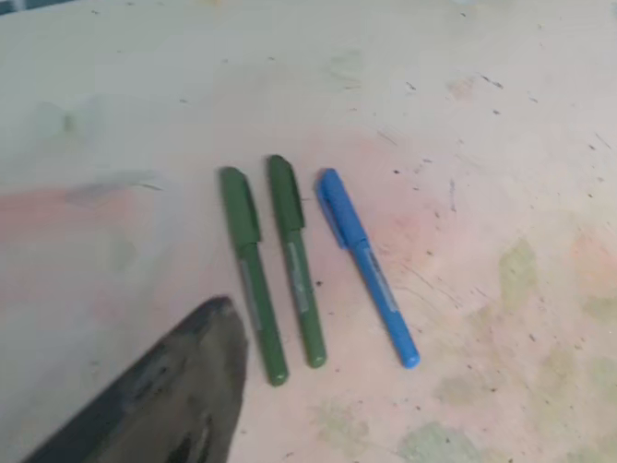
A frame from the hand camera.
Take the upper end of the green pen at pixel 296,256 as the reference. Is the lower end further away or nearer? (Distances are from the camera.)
nearer
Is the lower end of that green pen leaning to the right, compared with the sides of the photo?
yes
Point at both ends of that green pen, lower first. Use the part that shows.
317,367 and 276,154
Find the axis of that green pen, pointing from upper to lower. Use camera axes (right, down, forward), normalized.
(0.24, 0.84, -0.49)
